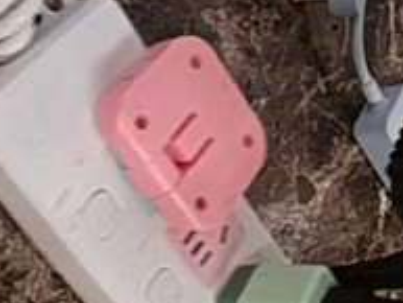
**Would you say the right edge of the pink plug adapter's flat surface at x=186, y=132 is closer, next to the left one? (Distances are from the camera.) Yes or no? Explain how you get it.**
Normal (right, down, forward): (0.64, -0.09, -0.76)
Result: no

